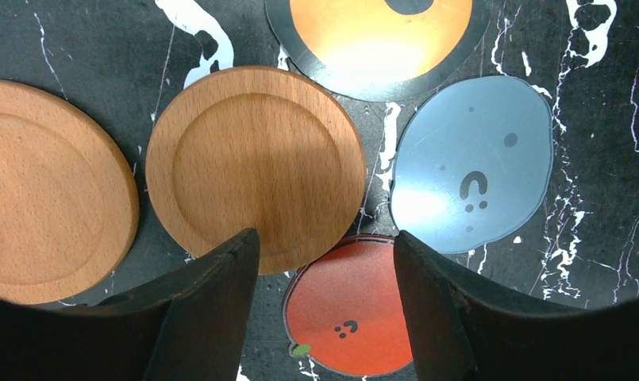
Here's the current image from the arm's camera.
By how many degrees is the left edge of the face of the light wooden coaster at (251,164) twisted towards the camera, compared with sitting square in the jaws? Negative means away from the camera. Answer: 9
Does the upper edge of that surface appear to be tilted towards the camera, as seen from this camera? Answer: yes
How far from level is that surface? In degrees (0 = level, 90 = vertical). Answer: 1°
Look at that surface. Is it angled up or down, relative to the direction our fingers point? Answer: up
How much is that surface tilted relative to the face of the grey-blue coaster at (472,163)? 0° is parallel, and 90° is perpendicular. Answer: 1°
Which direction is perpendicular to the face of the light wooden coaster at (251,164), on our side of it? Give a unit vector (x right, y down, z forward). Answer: x=0.13, y=0.27, z=-0.95
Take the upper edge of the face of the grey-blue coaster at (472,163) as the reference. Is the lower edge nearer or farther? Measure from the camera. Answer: farther
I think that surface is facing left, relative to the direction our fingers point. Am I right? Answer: no
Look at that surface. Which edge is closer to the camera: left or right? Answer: left
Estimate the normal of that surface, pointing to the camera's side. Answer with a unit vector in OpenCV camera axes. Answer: x=0.13, y=0.29, z=-0.95
